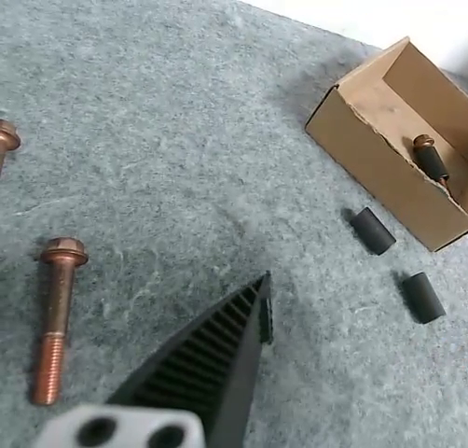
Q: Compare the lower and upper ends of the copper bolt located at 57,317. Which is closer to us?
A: Lower
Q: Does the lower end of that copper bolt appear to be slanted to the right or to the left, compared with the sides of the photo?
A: Left
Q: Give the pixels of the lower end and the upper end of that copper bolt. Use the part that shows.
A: 45,404 and 69,237
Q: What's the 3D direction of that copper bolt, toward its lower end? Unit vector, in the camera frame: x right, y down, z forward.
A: [0.03, 0.90, -0.44]
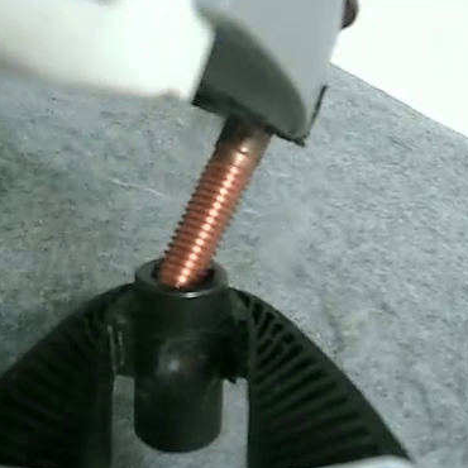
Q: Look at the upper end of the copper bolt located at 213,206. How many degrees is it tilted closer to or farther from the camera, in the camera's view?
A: 4 degrees farther
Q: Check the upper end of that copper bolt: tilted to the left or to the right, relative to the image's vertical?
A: Right
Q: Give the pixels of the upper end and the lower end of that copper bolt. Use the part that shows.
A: 254,124 and 172,288
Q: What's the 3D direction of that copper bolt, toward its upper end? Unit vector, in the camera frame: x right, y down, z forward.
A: [0.45, -0.89, 0.04]
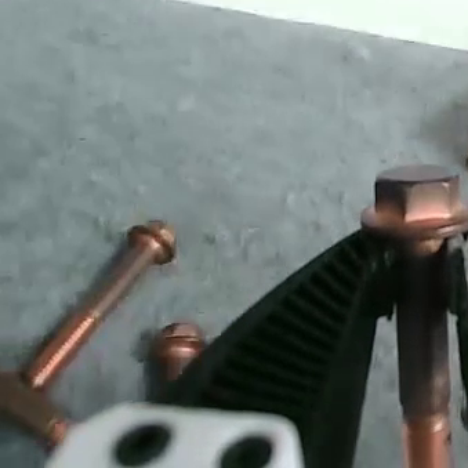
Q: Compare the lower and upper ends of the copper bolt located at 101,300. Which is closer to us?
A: Lower
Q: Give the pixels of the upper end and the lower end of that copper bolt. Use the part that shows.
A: 166,224 and 30,385
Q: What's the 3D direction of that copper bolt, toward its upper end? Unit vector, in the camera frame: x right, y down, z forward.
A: [0.46, -0.67, 0.58]
